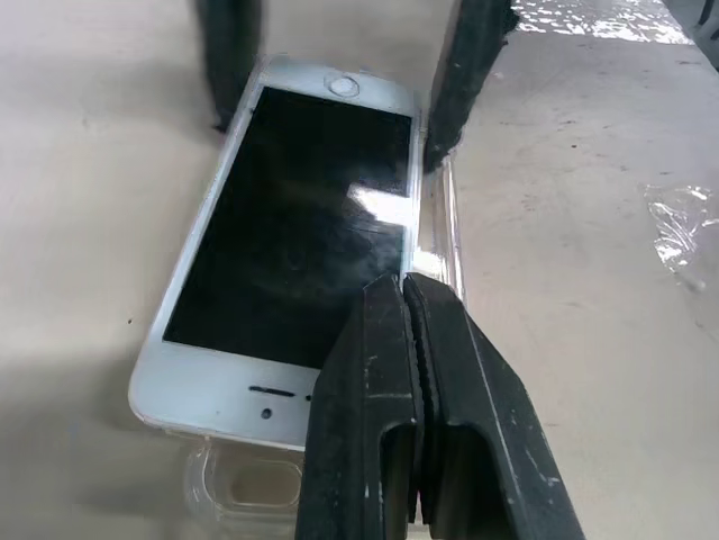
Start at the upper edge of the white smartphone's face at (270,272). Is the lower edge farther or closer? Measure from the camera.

Closer.

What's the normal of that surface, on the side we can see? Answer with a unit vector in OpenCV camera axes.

(0.11, -0.51, -0.85)

